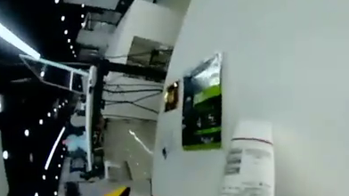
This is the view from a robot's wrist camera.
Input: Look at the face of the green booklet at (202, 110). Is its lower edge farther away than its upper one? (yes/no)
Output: No.
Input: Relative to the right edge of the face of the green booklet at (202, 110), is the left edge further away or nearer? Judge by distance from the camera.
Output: Further away.
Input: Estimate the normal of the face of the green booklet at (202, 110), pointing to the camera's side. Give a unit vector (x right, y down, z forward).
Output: x=-0.90, y=-0.15, z=-0.42
